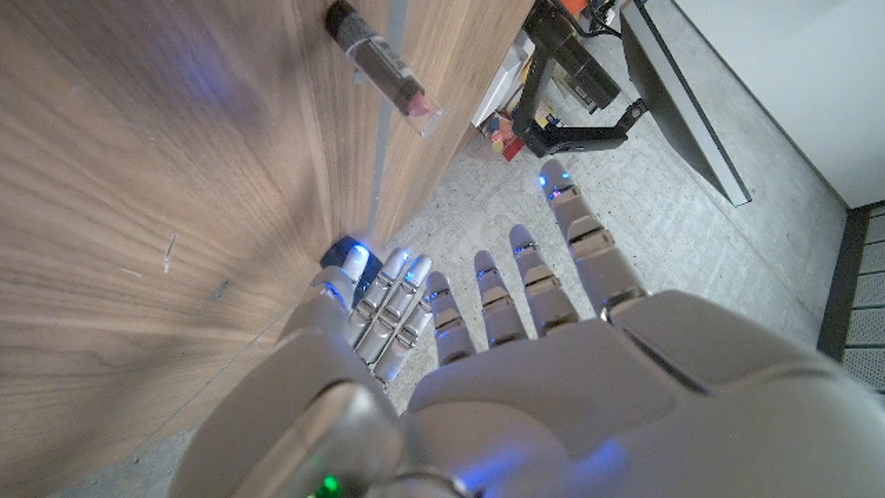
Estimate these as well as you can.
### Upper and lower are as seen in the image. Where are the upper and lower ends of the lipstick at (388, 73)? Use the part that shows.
(329, 6) and (437, 129)

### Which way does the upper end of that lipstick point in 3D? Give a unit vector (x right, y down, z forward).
x=-0.70, y=-0.72, z=-0.01

